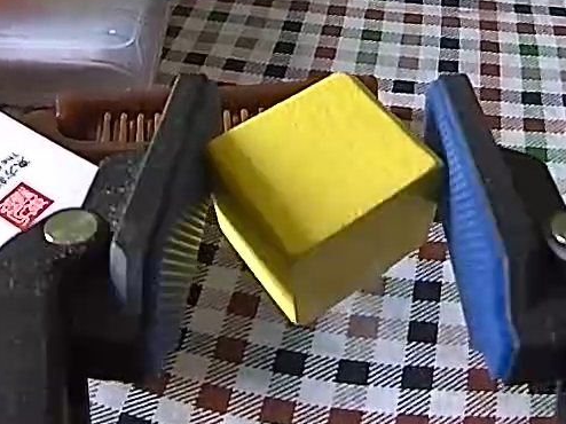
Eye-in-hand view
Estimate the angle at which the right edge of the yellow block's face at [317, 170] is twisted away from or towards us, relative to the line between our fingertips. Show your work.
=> Normal (right, down, forward): x=-0.08, y=-0.43, z=-0.90
Line between the fingertips: x=1.00, y=0.01, z=-0.04
Result: Towards us by 3 degrees
